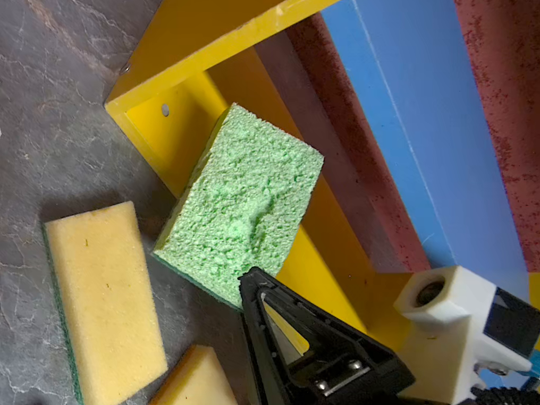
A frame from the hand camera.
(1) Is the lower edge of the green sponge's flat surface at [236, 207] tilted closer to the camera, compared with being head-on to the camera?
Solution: yes
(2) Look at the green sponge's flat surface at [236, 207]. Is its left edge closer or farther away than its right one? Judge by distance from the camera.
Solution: closer
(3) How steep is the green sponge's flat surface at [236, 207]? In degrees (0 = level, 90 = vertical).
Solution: 27 degrees
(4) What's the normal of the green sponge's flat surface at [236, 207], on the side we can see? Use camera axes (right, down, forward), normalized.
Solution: (0.61, -0.23, -0.76)
